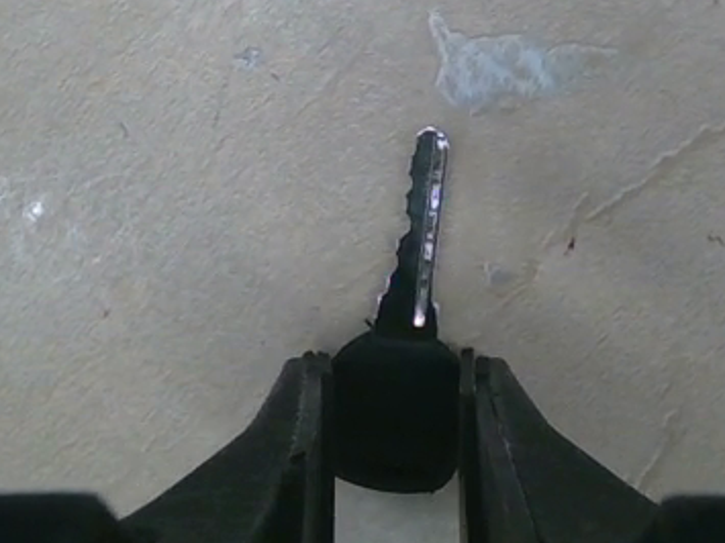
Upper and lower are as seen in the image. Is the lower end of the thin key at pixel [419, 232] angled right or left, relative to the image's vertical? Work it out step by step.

Ends: lower [402, 336]; upper [436, 129]
Result: left

